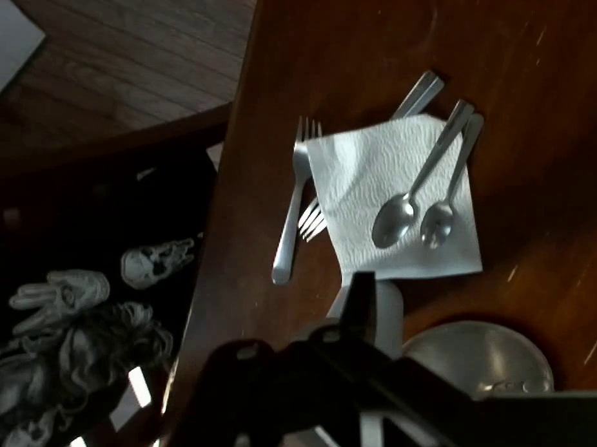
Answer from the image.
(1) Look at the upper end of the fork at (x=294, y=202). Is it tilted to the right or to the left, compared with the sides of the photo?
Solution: right
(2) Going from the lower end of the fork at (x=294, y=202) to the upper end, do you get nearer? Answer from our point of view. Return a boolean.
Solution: true
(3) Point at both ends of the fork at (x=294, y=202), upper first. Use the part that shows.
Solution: (x=308, y=118) and (x=280, y=285)
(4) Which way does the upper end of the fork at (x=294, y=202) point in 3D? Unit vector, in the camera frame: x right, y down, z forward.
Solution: (0.15, -0.87, -0.47)
